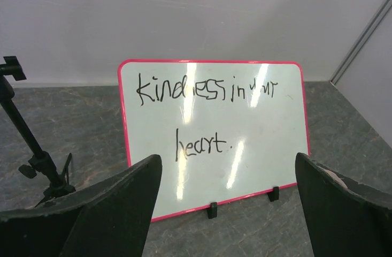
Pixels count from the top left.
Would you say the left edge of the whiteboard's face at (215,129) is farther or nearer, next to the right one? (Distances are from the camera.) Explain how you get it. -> Normal (right, down, forward): (0.27, -0.02, -0.96)
Result: Nearer.
